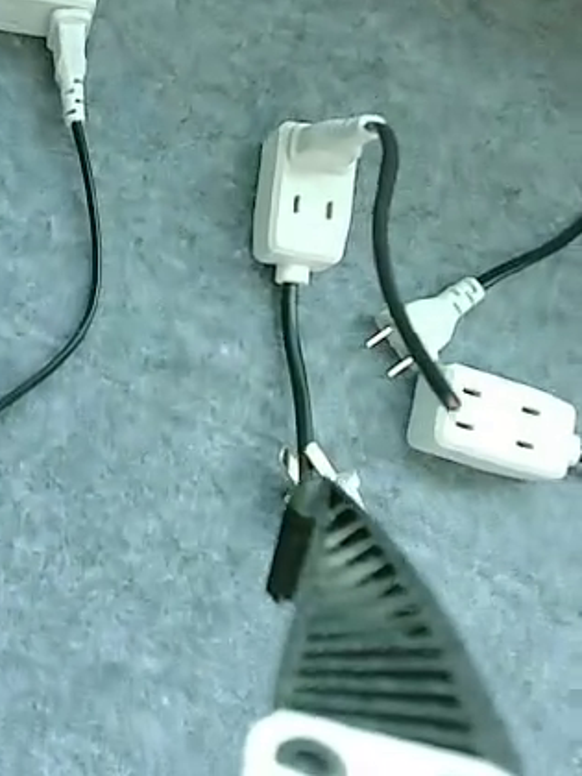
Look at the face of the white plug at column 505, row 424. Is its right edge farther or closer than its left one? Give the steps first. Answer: Normal (right, down, forward): x=0.38, y=-0.23, z=-0.90
Result: farther
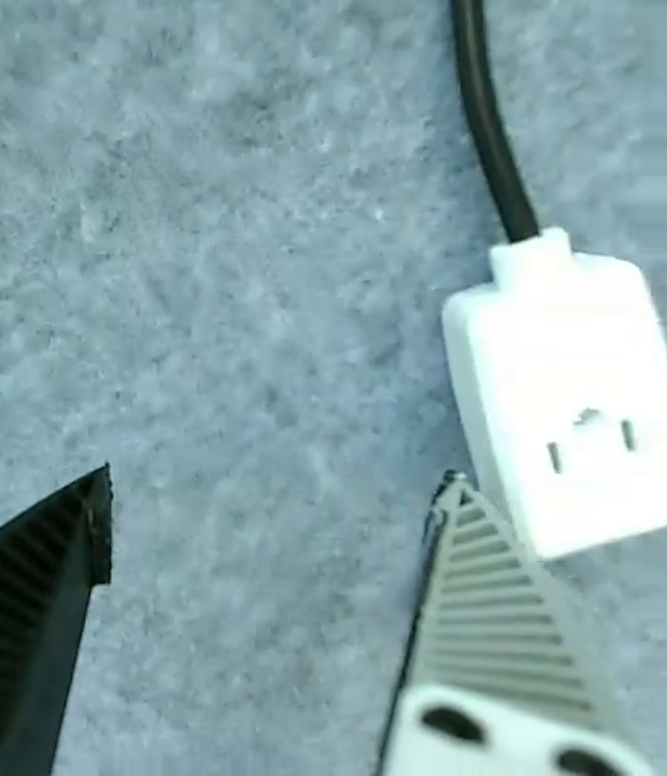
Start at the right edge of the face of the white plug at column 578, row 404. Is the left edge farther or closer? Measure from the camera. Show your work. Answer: Normal (right, down, forward): x=0.12, y=0.14, z=-0.98
Result: closer
